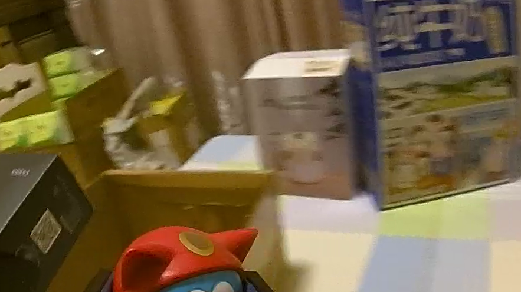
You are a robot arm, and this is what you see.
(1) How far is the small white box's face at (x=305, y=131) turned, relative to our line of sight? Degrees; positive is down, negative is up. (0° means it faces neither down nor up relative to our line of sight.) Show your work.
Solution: Normal (right, down, forward): x=-0.36, y=0.42, z=-0.83
Result: 24
